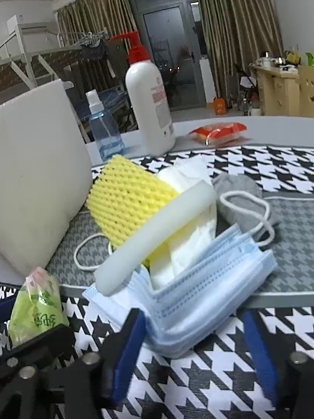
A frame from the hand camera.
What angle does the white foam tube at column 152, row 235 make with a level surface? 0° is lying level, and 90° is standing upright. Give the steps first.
Ends: left column 95, row 287; right column 211, row 186
Axis, right to left (right, down, forward): x=-0.76, y=0.65, z=-0.05
Up: x=-0.27, y=-0.77, z=-0.57
Result: 15 degrees
